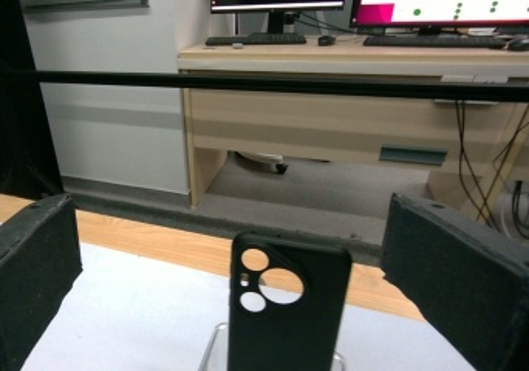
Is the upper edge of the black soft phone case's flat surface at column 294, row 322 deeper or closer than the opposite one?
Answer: closer
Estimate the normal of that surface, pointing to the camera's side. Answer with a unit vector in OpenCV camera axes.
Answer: (-0.10, 0.36, -0.93)
